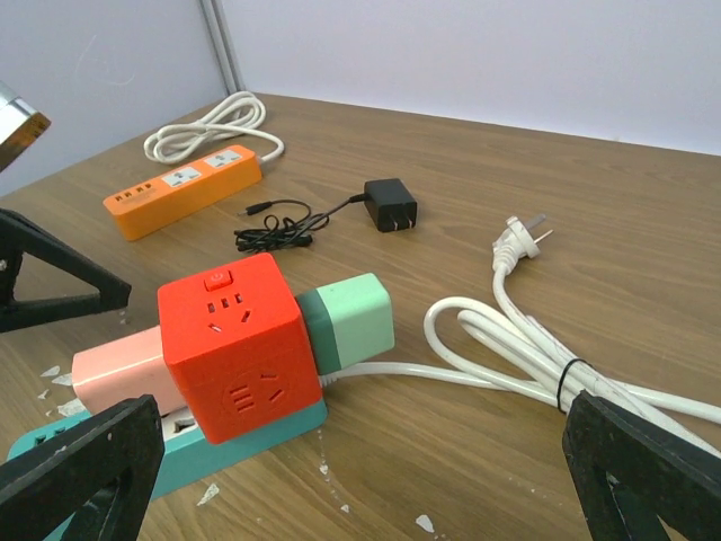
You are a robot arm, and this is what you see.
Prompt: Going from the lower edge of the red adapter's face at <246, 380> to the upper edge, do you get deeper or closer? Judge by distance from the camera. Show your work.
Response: Normal (right, down, forward): [0.43, 0.47, -0.77]
Result: closer

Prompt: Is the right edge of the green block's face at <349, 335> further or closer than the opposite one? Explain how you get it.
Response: Normal (right, down, forward): [0.34, 0.49, -0.80]
Result: further

